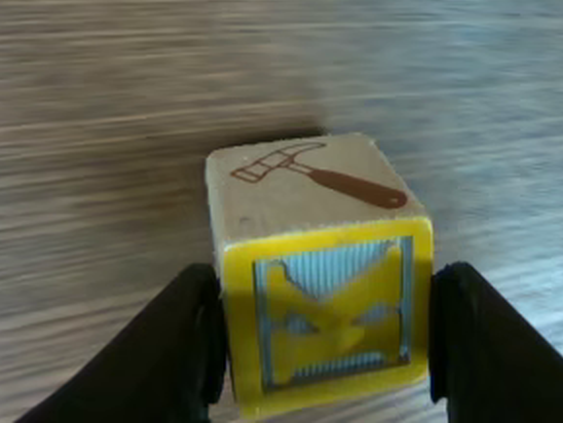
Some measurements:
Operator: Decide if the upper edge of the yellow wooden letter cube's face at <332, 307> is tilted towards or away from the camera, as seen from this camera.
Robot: towards
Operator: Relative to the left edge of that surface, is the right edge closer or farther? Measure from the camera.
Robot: farther
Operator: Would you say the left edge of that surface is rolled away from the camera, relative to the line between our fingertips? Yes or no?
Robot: no
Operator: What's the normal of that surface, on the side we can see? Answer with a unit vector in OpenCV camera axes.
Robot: [0.16, 0.41, -0.90]
